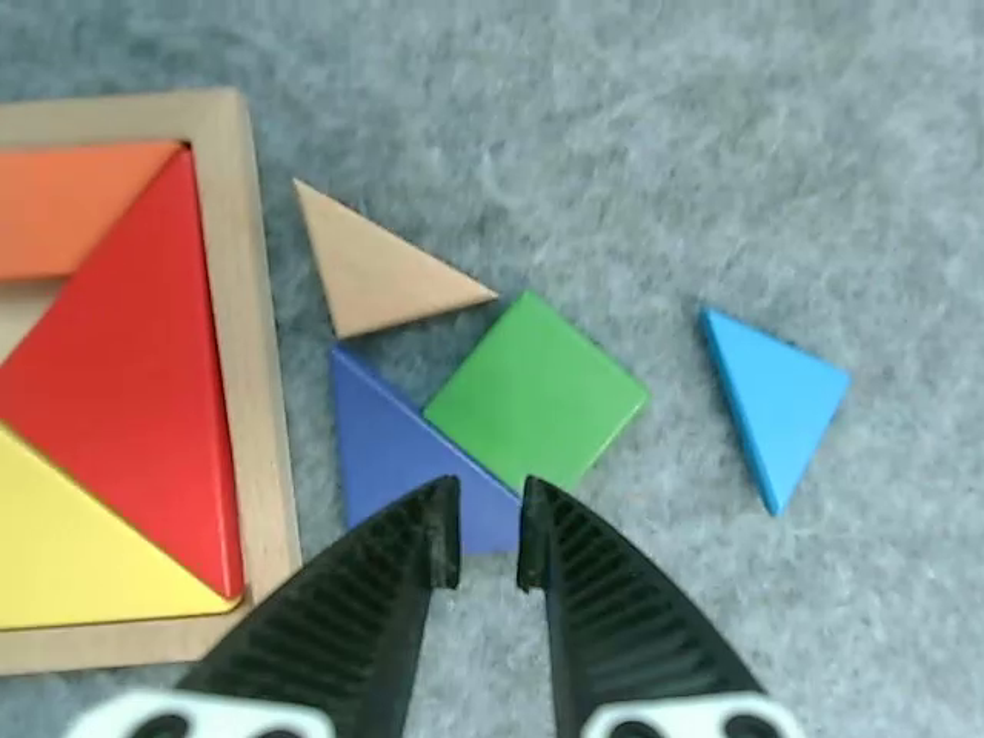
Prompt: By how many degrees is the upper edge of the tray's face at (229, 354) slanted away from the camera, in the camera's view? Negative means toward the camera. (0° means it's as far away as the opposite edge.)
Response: -5

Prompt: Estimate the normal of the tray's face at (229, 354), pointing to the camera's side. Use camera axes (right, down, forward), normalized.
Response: [0.00, 0.11, -0.99]

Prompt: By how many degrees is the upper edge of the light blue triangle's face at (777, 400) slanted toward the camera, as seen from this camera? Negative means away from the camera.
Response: 8

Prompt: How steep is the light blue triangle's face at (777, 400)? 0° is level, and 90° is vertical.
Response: 2°

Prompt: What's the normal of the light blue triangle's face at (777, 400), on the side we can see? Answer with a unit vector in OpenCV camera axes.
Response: [-0.01, 0.08, -1.00]

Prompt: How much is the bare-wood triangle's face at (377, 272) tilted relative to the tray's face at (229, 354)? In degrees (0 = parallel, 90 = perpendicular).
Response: 3°

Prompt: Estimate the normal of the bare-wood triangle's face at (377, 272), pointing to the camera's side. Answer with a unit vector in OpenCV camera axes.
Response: [0.01, 0.05, -1.00]

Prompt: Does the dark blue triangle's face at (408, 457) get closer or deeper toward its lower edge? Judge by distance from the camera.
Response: deeper

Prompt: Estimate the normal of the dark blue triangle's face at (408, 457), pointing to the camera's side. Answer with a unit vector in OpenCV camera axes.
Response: [-0.02, 0.08, -1.00]

